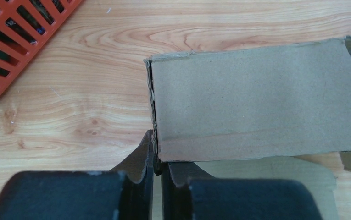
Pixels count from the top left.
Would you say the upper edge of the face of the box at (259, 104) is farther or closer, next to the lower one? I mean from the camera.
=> farther
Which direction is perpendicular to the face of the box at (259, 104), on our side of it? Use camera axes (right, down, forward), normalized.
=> (0.01, -0.28, -0.96)
